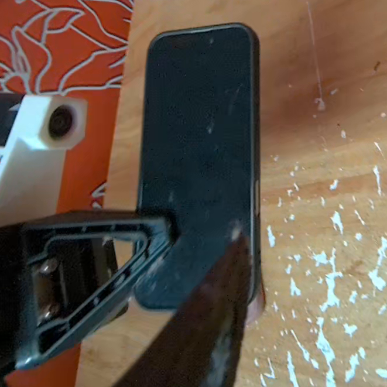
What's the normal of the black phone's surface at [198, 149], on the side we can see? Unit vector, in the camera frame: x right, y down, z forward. x=-0.53, y=0.12, z=-0.84
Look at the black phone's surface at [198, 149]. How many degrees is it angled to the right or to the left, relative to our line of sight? to the left by 32 degrees
